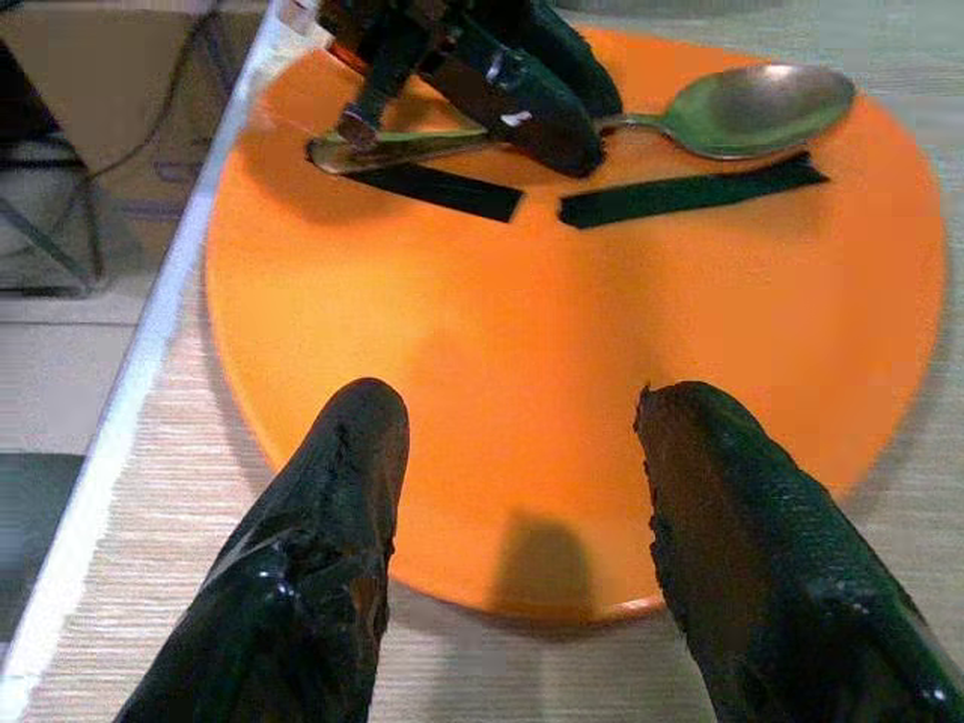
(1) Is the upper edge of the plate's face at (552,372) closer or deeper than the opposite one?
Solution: deeper
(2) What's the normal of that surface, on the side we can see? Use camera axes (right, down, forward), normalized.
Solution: [-0.02, -0.59, -0.81]
